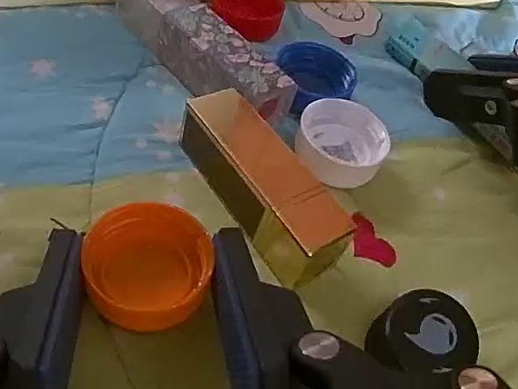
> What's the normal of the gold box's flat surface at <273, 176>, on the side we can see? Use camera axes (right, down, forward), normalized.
(0.21, -0.60, -0.77)
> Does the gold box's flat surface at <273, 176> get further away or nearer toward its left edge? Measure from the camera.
nearer
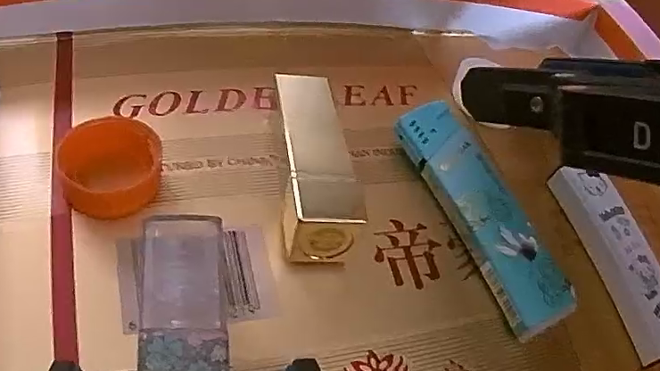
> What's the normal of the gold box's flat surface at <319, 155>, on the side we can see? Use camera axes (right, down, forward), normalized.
(0.22, -0.66, -0.72)
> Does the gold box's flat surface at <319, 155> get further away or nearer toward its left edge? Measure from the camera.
nearer
